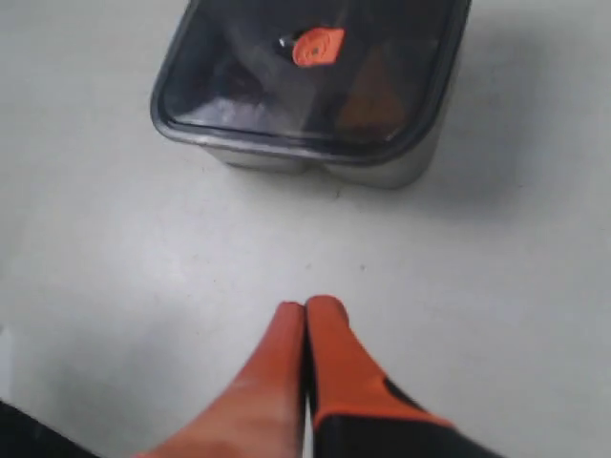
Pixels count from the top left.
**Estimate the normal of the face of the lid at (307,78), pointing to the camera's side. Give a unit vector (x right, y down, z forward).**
(-0.41, -0.30, -0.86)

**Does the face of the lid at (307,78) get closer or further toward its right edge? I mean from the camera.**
closer

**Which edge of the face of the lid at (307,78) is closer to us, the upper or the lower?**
lower

